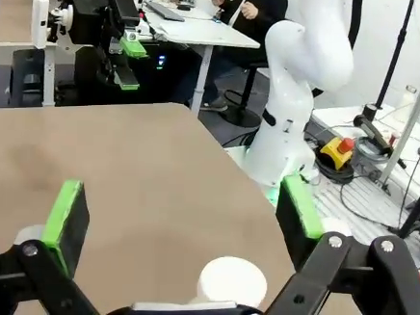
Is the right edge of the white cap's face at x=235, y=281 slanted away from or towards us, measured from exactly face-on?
Away
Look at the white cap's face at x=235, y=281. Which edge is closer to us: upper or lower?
Lower
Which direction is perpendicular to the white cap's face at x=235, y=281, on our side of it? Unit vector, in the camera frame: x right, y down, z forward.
x=0.19, y=-0.82, z=-0.54
